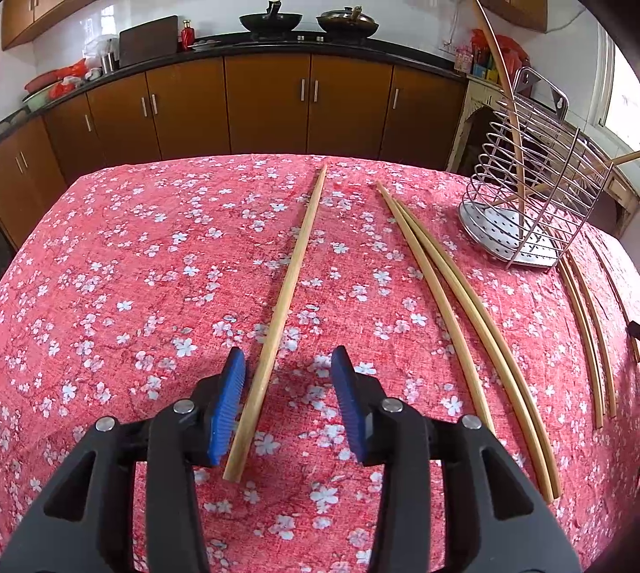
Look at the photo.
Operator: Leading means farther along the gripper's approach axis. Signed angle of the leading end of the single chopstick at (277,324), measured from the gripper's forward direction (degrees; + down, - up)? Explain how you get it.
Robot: Ends: upper (325,164); lower (230,482)
Axis, lower to upper (right, down, forward): (0.16, -0.76, 0.63)
Fingers: (-0.12, -0.26, 0.96)
Result: -36
